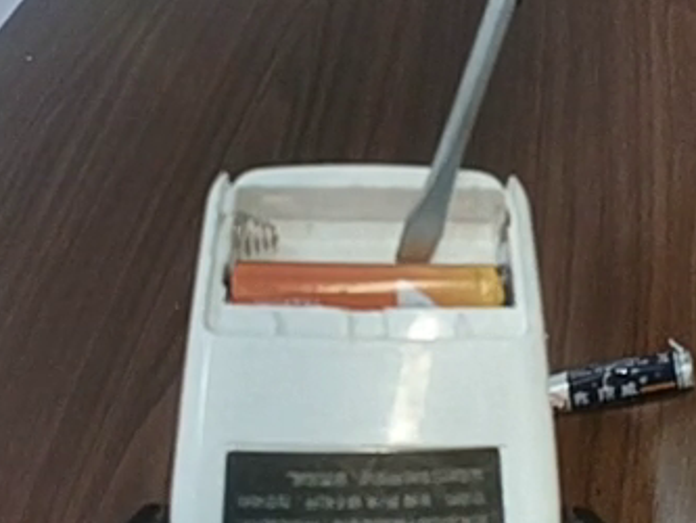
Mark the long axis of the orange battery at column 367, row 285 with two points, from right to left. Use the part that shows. column 504, row 289 and column 230, row 279
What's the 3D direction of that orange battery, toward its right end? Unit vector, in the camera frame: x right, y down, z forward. (1.00, 0.04, -0.02)
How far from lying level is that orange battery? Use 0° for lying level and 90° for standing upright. 25°
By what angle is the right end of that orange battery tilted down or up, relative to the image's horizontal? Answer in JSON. {"direction": "down", "degrees": 2}
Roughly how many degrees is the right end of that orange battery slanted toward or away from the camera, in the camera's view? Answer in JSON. {"direction": "none", "degrees": 0}
